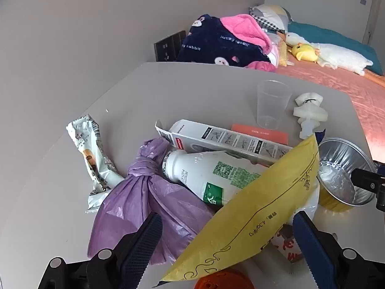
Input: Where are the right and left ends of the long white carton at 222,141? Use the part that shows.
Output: 289,156 and 155,127
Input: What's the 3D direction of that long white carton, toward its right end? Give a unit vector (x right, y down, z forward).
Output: [0.90, 0.20, -0.39]
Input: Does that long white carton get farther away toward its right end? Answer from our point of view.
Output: no
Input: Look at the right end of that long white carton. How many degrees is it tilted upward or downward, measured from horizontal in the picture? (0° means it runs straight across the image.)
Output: down by 12°
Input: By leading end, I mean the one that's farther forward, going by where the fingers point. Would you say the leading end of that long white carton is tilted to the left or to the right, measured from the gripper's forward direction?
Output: left
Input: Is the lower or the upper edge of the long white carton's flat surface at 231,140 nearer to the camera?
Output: lower
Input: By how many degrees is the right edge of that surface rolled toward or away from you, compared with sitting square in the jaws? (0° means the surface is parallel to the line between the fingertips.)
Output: 0°
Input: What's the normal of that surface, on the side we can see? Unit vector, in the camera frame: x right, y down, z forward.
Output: [-0.13, -0.67, -0.73]
